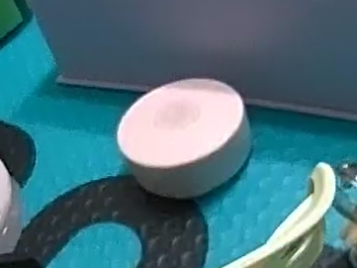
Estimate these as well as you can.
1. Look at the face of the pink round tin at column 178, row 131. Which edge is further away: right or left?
The left edge.
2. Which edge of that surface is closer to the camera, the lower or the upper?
The lower edge.
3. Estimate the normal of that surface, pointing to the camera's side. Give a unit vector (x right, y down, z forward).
x=-0.28, y=-0.71, z=-0.65
